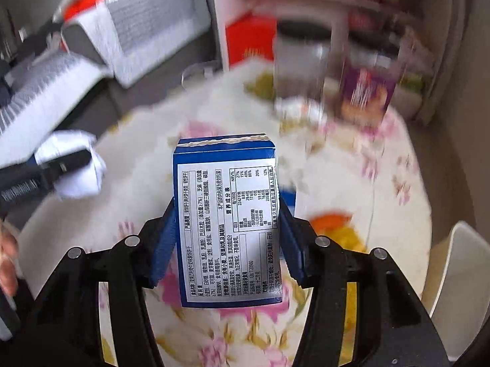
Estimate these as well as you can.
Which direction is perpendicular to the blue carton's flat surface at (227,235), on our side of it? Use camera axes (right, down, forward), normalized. (0.12, -0.13, -0.99)
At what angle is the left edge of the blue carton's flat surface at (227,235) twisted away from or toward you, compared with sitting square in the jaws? Toward by 2 degrees
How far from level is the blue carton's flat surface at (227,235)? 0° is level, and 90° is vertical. 27 degrees
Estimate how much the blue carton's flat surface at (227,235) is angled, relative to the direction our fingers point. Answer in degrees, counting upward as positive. 31
